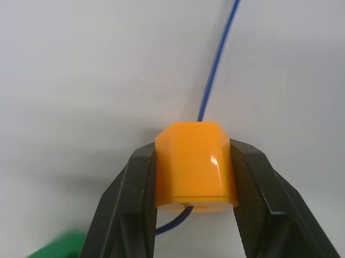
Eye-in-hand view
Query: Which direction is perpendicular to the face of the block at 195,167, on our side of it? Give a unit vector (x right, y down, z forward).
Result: [0.00, -0.34, -0.94]
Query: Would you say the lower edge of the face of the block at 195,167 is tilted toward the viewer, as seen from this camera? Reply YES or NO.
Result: YES
